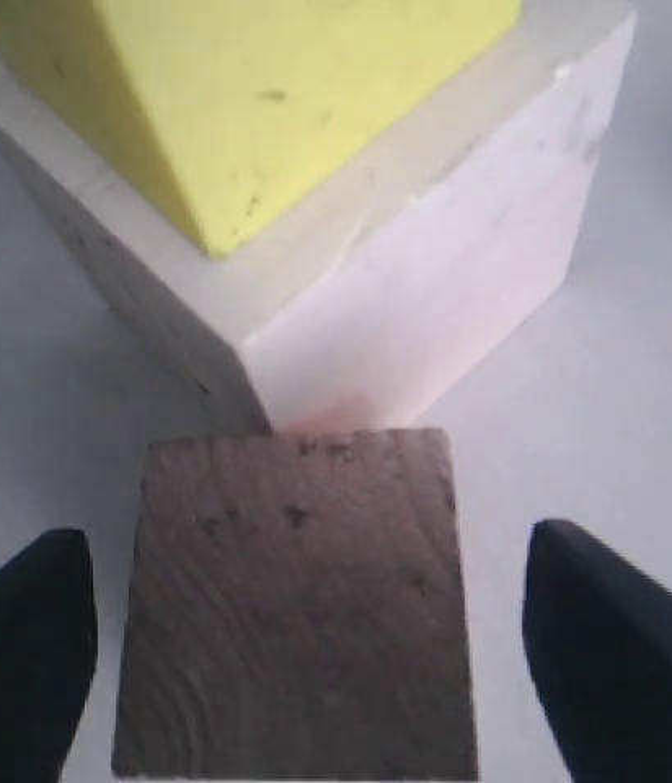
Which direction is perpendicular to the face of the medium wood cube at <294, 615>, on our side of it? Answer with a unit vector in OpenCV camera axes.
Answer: (-0.12, -0.44, -0.89)
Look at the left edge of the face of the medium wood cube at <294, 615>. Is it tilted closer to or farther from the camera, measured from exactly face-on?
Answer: Farther.
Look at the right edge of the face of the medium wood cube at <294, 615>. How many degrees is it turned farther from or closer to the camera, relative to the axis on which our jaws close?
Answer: 11° closer.
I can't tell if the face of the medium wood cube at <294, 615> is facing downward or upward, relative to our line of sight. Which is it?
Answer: Up.
